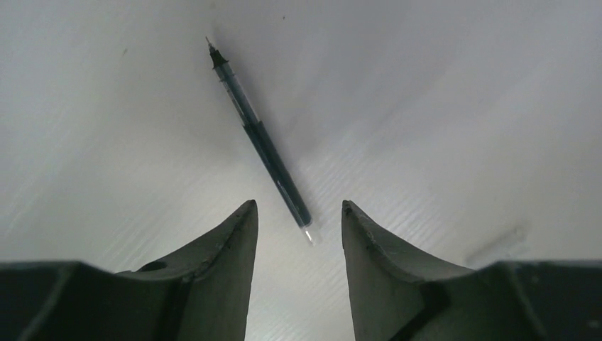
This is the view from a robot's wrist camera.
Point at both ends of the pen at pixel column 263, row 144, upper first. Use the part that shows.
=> column 205, row 37 and column 316, row 242
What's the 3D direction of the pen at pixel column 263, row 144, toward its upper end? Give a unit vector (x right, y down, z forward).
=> (-0.43, -0.84, -0.33)
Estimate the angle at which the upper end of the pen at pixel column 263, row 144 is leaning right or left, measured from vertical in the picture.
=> left by 29°
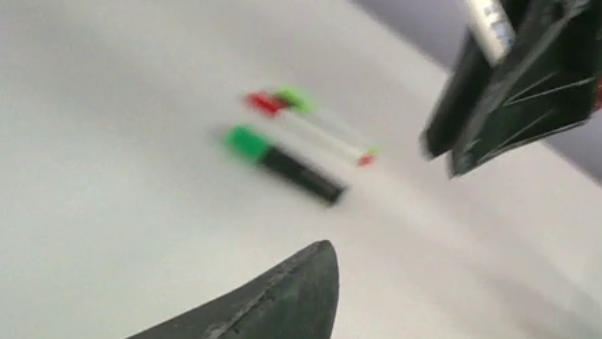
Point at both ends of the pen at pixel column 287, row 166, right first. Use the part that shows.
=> column 340, row 198 and column 230, row 133
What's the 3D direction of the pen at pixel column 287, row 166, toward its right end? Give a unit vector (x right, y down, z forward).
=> (0.84, 0.52, -0.16)
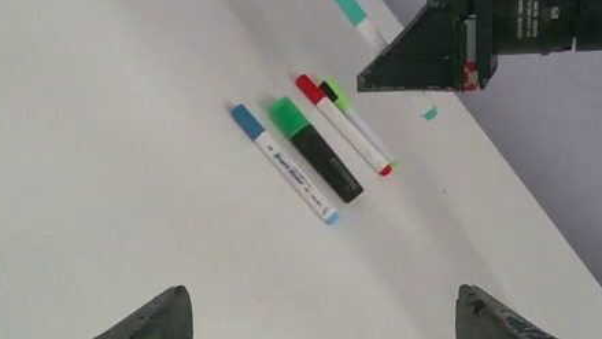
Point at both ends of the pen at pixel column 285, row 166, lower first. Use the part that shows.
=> column 335, row 223 and column 234, row 107
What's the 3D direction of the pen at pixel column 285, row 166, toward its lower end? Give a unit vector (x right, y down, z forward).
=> (0.66, 0.75, -0.11)
